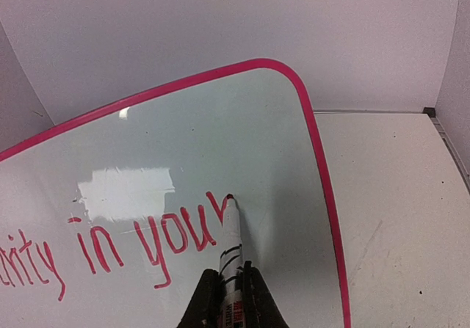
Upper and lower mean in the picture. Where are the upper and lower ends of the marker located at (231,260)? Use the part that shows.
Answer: (231,194) and (231,327)
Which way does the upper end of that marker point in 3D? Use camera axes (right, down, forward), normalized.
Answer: x=-0.01, y=-0.32, z=0.95
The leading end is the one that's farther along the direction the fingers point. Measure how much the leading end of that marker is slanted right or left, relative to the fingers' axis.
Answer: 0°
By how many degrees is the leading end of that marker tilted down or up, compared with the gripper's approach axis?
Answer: down by 10°
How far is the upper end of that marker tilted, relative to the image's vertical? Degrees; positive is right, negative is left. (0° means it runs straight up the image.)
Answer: 0
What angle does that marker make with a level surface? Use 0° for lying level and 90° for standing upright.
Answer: 25°
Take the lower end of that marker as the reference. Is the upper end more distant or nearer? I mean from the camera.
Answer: more distant
